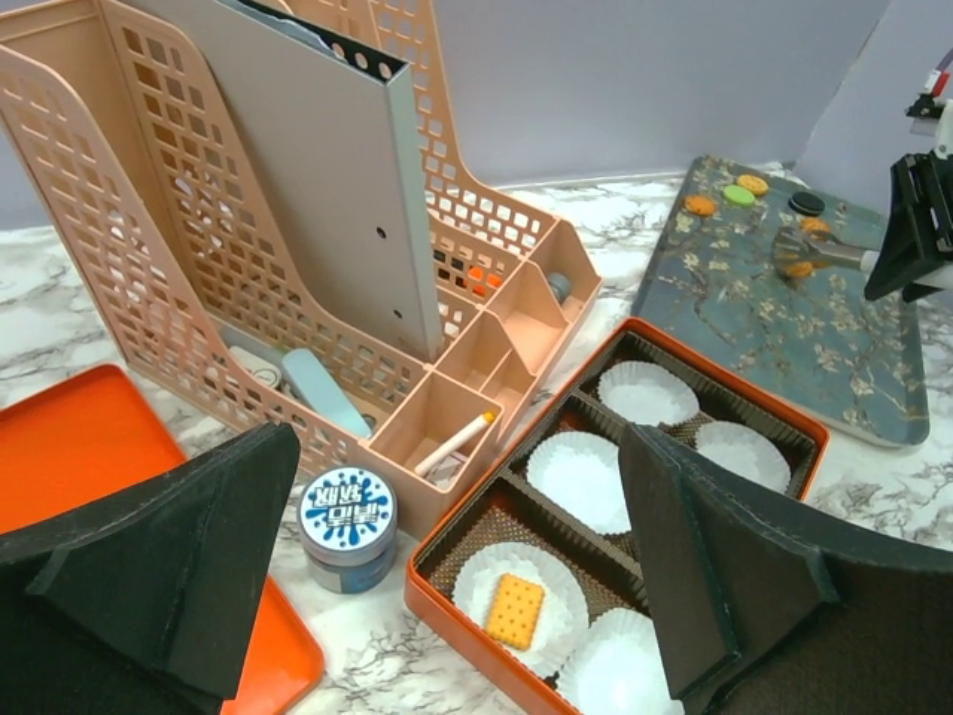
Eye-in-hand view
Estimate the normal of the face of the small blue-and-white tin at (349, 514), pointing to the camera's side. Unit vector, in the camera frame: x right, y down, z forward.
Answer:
x=0.09, y=-0.64, z=-0.76
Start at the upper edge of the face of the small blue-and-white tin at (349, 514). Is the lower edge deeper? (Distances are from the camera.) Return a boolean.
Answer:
false
